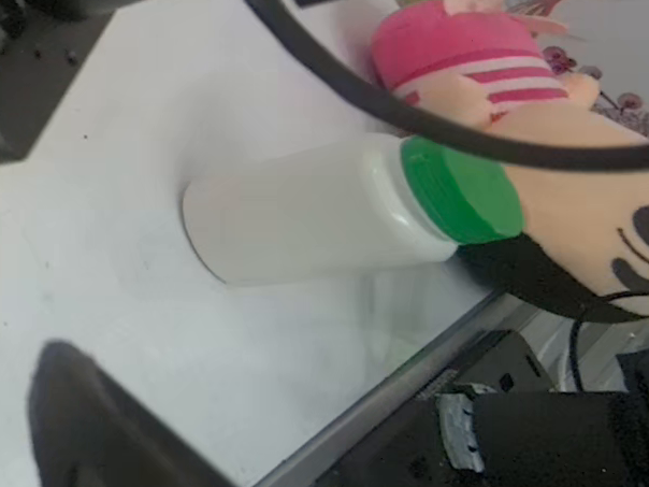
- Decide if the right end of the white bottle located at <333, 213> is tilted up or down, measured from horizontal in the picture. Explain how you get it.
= Ends: right <509, 180>; left <189, 241>
Result: Up.
